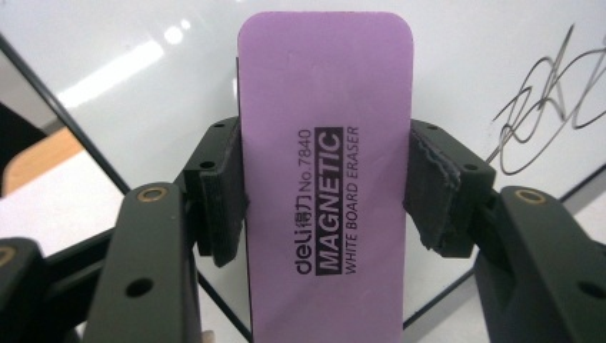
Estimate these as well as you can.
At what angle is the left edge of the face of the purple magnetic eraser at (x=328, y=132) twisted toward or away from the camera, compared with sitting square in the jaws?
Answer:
6 deg toward.
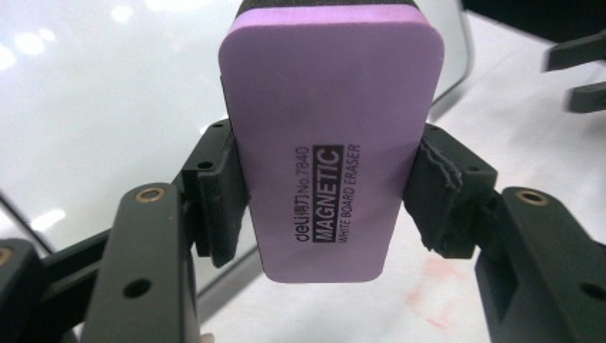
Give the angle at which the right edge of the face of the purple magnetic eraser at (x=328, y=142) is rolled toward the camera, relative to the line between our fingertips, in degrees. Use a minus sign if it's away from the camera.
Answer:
1
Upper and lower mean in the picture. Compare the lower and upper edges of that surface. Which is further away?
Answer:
Lower.
